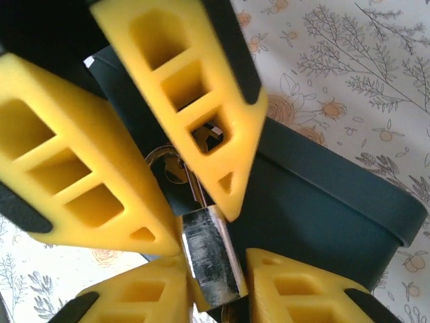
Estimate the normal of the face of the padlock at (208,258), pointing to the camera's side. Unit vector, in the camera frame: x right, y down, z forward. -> [-0.01, -0.21, -0.98]
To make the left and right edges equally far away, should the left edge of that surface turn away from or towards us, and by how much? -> turn it towards us by 2°
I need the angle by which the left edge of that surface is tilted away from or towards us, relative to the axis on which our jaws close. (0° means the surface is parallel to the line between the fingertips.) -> 0°
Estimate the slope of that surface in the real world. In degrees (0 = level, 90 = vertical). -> 12°
